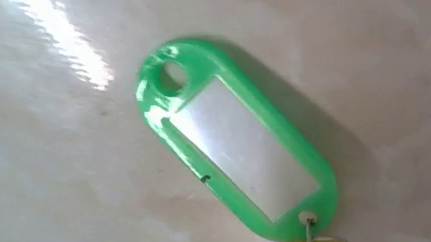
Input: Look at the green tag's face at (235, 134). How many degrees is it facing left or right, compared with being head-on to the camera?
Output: 7° left
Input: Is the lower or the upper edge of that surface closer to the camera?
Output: The upper edge
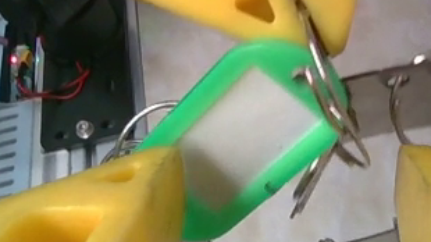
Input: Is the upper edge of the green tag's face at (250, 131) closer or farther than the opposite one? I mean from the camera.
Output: Closer
